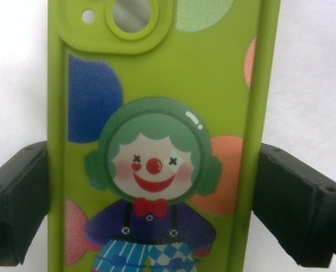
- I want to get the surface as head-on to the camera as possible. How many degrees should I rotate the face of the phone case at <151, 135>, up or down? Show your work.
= Normal (right, down, forward): x=0.16, y=0.14, z=-0.98
Result: Turn it 8° up
